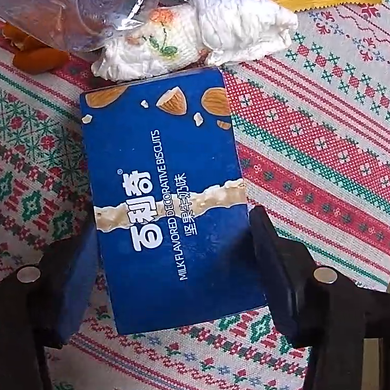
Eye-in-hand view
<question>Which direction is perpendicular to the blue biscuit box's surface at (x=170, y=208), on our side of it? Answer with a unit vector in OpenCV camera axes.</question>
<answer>x=0.08, y=-0.03, z=-1.00</answer>
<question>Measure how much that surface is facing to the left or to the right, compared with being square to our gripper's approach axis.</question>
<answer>Right by 2°</answer>
